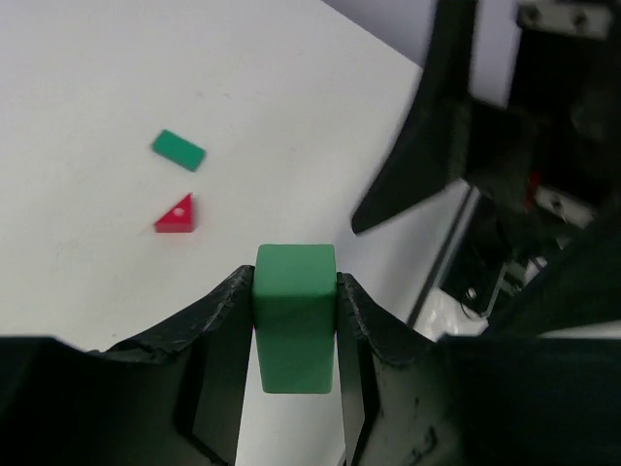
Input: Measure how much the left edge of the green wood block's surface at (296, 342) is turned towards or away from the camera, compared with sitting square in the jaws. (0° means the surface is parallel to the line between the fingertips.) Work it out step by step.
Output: Normal (right, down, forward): x=0.01, y=0.54, z=-0.84
Line between the fingertips: x=1.00, y=0.01, z=-0.01
Result: Towards by 1°
